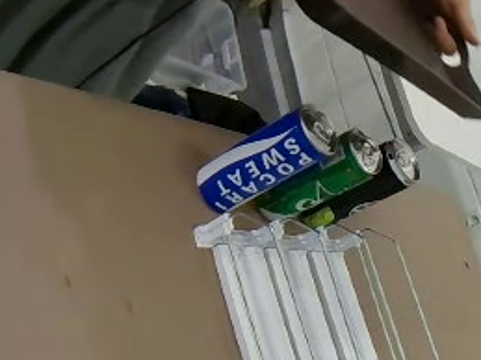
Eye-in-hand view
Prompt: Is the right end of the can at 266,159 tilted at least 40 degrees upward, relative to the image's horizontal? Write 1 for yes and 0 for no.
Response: 0

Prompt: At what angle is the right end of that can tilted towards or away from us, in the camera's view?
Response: Towards us by 29 degrees.

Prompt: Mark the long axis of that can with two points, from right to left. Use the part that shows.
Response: 331,127 and 201,194

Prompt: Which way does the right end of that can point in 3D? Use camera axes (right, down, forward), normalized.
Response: x=0.76, y=-0.38, z=-0.52

